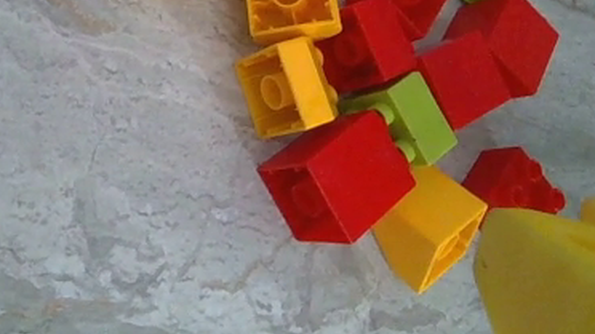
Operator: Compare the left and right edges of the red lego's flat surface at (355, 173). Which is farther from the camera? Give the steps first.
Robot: Normal (right, down, forward): (0.57, -0.09, -0.82)
Result: Right.
